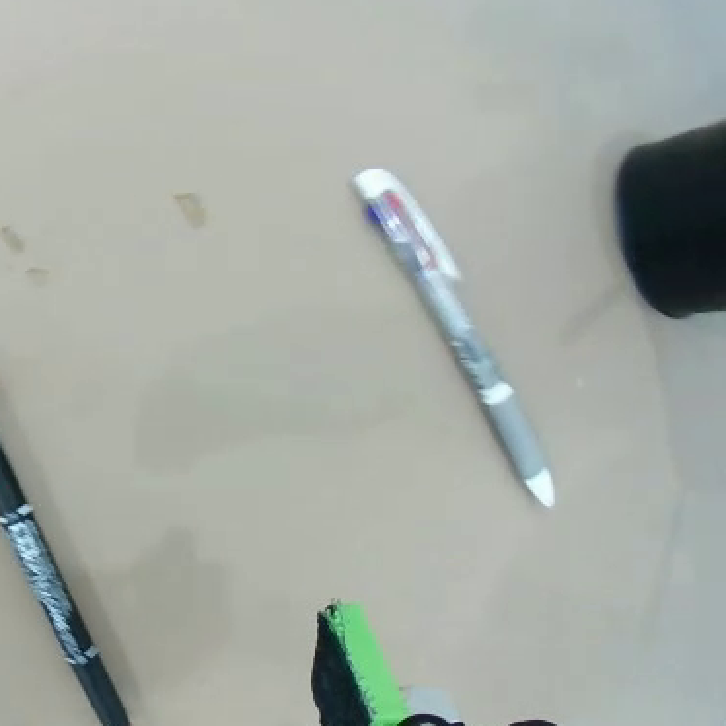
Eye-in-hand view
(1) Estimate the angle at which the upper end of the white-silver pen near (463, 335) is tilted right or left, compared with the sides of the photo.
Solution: Left by 29°
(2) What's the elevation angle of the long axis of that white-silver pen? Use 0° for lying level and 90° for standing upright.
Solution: 1°
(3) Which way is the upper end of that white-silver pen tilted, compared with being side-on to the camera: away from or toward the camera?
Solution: Toward
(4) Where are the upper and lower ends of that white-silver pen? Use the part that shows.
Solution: (364, 171) and (547, 508)
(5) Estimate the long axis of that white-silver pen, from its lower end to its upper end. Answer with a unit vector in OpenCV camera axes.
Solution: [-0.51, -0.84, -0.21]
